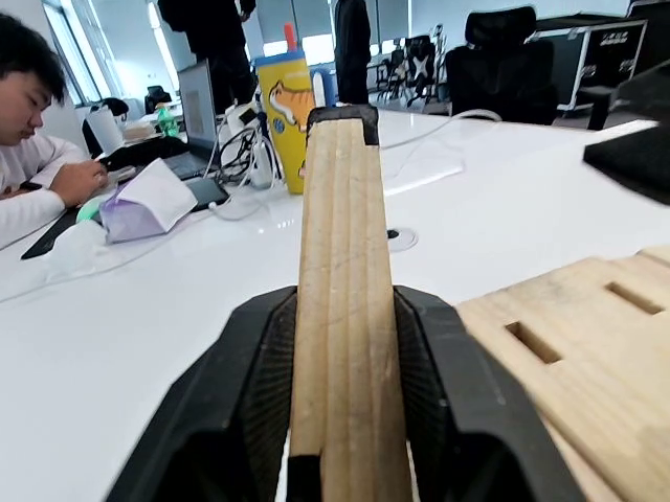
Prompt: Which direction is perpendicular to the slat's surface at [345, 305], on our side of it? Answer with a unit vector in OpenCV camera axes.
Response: x=-0.04, y=-0.61, z=-0.79

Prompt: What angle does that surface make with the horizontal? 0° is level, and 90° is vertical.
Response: 24 degrees.

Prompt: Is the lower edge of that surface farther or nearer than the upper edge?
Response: Nearer.

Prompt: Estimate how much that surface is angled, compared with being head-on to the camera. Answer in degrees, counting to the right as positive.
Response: -1

